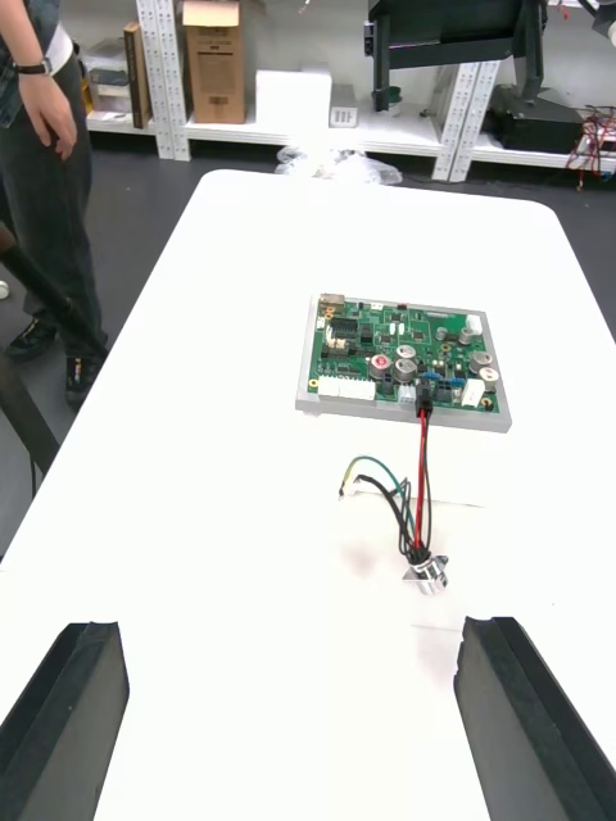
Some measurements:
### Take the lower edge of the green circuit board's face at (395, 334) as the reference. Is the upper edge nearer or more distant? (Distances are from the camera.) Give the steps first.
Normal (right, down, forward): [0.06, -0.67, -0.74]
Result: more distant

